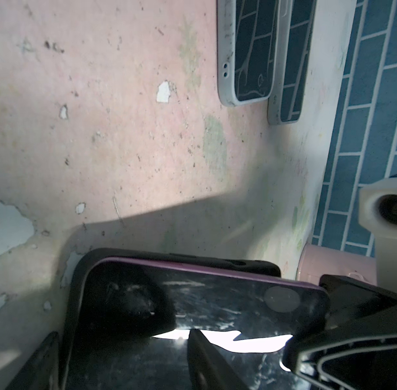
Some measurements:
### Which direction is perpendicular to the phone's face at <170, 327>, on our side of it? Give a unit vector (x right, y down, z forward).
x=0.56, y=0.07, z=-0.83

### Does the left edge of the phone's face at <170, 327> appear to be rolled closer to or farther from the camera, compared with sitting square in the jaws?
closer to the camera

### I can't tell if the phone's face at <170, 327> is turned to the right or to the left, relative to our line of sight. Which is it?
to the right

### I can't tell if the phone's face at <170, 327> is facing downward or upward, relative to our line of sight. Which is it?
downward

